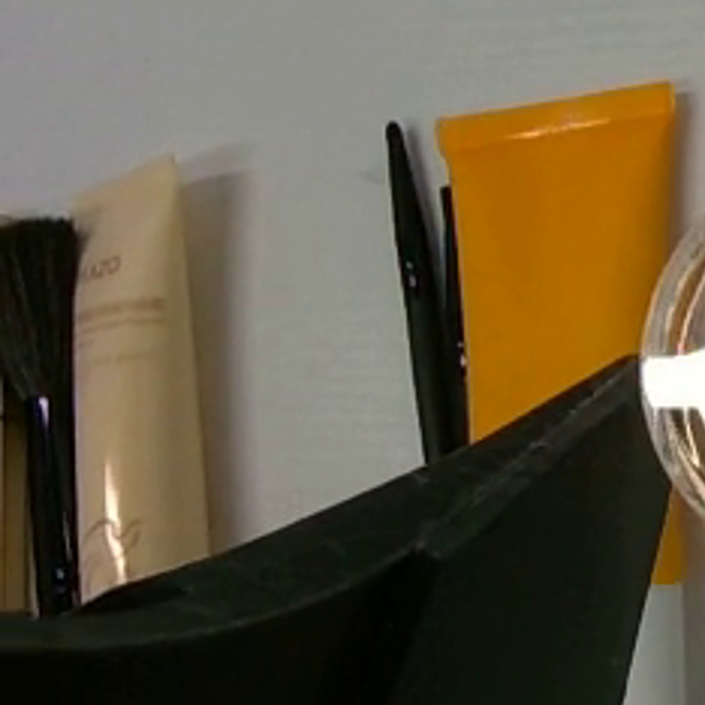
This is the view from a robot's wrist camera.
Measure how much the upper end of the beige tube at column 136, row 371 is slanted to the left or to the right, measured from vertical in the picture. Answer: left by 2°
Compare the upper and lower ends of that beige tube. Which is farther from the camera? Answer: upper
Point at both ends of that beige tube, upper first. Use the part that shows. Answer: column 128, row 157 and column 145, row 589
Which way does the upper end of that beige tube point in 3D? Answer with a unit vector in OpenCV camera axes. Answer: (-0.09, -0.98, 0.18)
